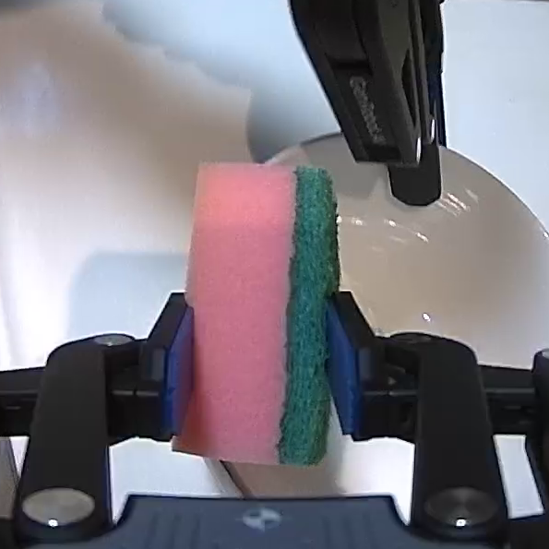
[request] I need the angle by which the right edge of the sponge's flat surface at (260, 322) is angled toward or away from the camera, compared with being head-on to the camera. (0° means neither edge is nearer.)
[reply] Toward by 7°.
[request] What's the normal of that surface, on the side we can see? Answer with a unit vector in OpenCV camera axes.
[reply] [-0.10, 0.01, -1.00]
